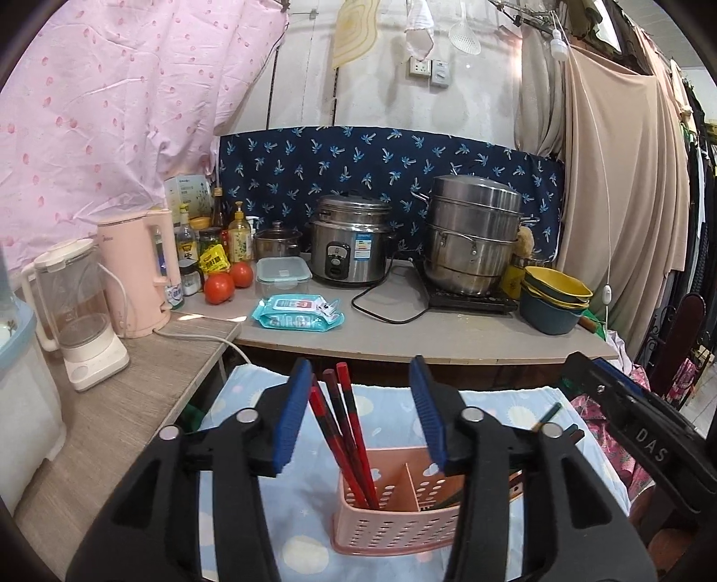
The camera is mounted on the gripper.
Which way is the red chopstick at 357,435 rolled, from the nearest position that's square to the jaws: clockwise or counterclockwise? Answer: counterclockwise
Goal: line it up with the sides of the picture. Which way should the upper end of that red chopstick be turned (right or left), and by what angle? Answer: turn it 14° right
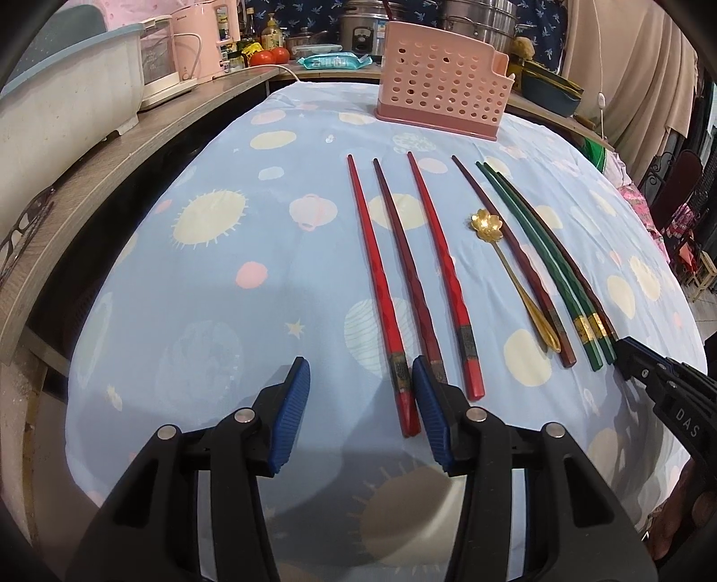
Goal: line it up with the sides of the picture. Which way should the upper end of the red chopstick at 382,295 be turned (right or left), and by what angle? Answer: turn it 13° right
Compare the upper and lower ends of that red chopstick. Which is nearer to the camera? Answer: the lower end
